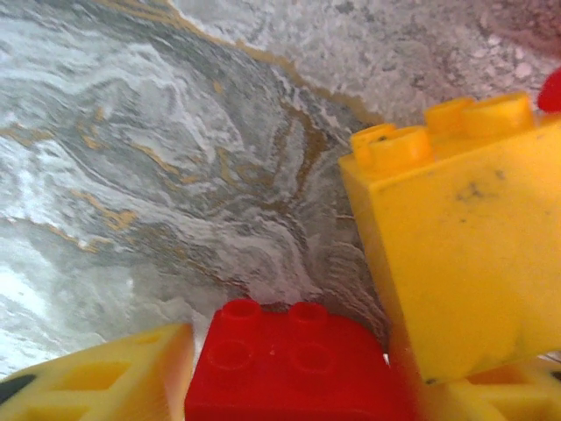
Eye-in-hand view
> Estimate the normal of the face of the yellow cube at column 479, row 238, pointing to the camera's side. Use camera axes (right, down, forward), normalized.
[-0.03, 0.26, -0.96]
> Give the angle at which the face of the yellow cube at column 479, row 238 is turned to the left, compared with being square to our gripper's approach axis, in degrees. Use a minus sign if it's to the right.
0
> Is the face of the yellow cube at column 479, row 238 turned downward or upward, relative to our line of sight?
Down.
